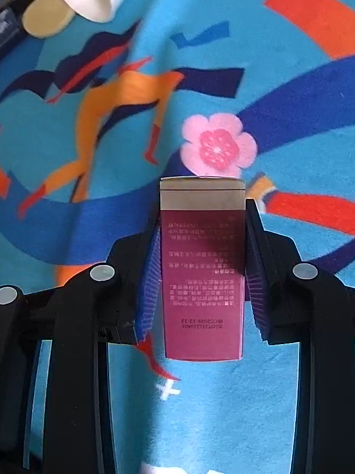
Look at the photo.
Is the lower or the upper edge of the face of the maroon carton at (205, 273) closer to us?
Upper
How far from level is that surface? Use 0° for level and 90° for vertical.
14 deg
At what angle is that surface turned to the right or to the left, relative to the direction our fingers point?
3 deg left
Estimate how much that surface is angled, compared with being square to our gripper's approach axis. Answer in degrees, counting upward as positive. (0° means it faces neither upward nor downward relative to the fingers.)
27
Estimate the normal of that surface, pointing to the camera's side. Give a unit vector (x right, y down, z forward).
x=-0.13, y=0.11, z=-0.99
